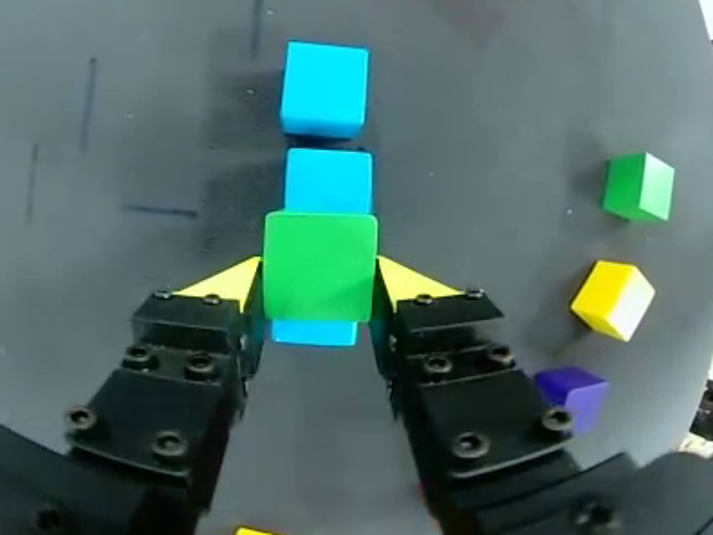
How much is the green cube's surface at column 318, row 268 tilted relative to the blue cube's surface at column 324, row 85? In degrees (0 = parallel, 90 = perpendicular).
3 degrees

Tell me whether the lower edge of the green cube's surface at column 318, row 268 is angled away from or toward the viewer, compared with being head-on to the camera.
away from the viewer

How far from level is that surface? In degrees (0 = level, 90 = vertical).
3 degrees

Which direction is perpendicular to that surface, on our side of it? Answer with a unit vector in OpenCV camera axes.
x=0.09, y=0.18, z=-0.98

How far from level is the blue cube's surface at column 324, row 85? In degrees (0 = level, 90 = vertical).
0 degrees

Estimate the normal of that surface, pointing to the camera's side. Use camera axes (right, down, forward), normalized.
x=0.14, y=0.17, z=-0.98

